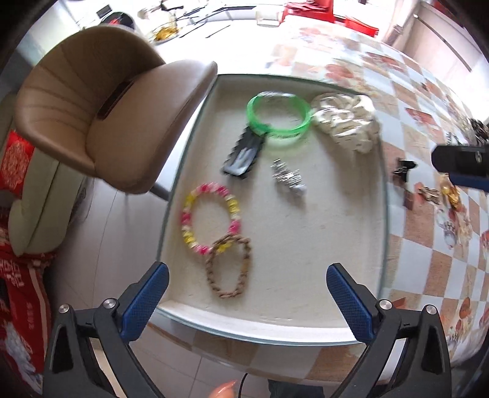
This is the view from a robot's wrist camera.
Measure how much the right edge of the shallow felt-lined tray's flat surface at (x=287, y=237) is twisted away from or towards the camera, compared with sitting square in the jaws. 6 degrees towards the camera
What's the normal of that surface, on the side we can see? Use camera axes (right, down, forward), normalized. x=-0.10, y=-0.28, z=-0.96
